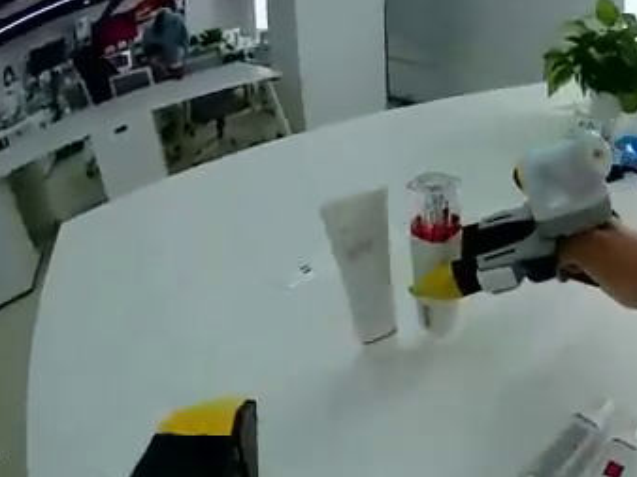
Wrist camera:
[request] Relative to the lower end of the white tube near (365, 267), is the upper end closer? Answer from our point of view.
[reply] yes
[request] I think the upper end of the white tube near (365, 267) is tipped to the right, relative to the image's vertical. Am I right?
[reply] no
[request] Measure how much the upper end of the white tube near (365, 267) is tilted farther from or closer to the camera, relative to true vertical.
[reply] farther by 3 deg
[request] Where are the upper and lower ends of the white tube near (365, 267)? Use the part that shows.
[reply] (351, 193) and (381, 340)
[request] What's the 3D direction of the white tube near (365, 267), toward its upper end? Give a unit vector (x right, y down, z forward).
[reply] (-0.21, -0.85, -0.49)
